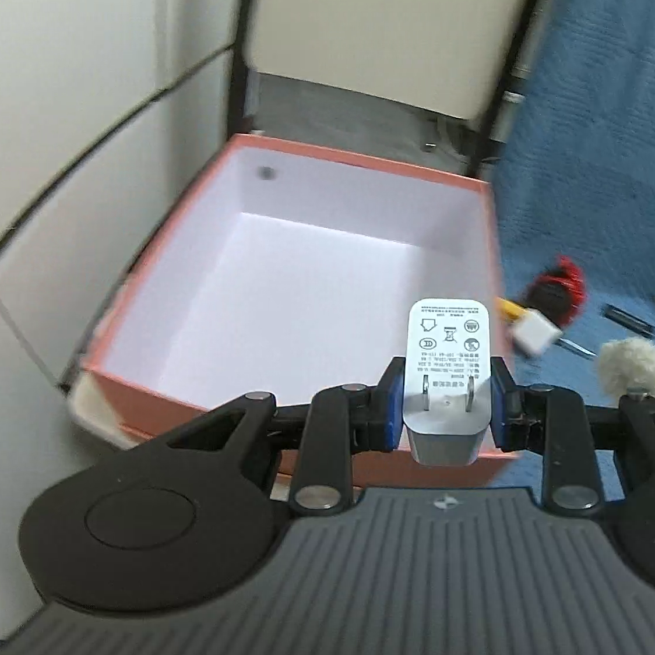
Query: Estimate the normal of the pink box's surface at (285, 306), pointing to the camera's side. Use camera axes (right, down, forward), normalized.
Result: x=0.06, y=-0.59, z=-0.81
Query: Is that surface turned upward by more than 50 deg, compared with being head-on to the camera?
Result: No.
